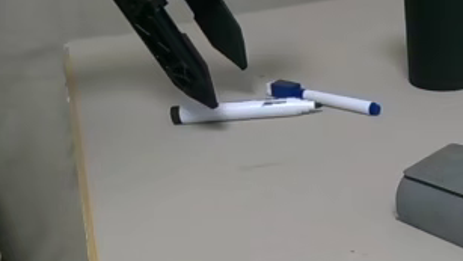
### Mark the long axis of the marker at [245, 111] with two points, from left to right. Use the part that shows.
[171, 118] and [318, 104]

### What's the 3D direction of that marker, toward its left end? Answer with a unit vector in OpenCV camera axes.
[-0.99, 0.11, 0.07]

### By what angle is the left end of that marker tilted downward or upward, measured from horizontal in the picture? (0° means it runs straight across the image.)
Down by 5°

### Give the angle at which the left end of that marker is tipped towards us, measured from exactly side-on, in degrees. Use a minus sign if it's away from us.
-3

